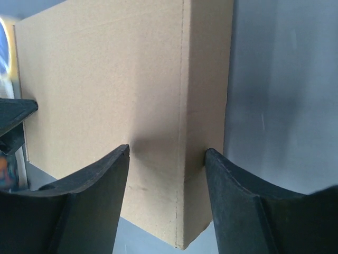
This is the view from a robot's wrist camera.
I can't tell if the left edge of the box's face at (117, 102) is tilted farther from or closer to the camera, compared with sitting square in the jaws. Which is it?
Farther from the camera
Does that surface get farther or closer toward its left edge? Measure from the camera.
Farther
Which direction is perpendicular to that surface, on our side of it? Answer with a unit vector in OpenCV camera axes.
x=-0.60, y=0.13, z=-0.79
